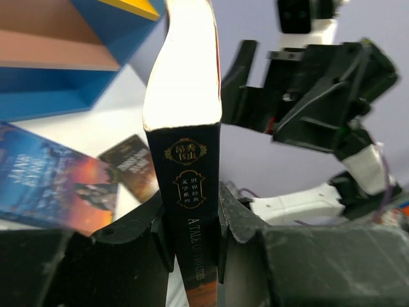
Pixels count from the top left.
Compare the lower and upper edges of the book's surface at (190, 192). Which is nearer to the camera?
The upper edge
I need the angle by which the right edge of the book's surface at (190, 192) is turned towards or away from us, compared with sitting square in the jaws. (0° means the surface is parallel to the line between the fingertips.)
Away from us by 4 degrees
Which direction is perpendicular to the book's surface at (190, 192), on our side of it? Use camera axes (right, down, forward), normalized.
(0.07, 0.64, -0.76)
